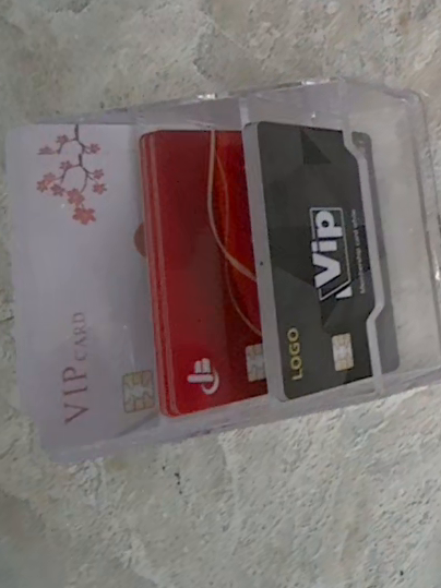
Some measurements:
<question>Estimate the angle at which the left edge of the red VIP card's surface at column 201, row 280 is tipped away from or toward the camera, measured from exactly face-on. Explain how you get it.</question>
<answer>Normal (right, down, forward): [0.33, -0.07, -0.94]
Result: toward by 18 deg</answer>
